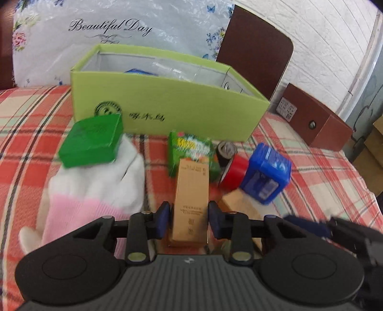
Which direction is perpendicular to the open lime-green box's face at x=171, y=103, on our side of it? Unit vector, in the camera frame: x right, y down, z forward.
x=0.24, y=0.74, z=-0.63
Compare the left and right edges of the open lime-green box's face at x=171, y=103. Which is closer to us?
The left edge
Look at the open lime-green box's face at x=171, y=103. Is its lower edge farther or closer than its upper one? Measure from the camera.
Farther
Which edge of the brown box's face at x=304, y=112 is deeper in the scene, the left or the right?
The left edge
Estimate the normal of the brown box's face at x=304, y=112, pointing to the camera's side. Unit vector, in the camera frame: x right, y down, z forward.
x=-0.91, y=-0.02, z=-0.41
